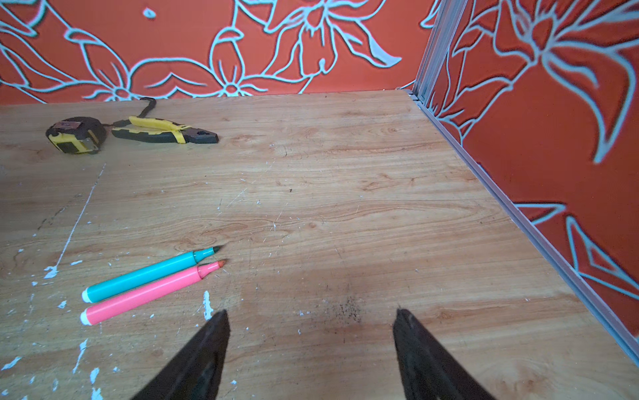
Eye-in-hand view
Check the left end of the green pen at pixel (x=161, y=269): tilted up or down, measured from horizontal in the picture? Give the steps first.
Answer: Ends: left (x=82, y=299); right (x=220, y=247)
Result: Down
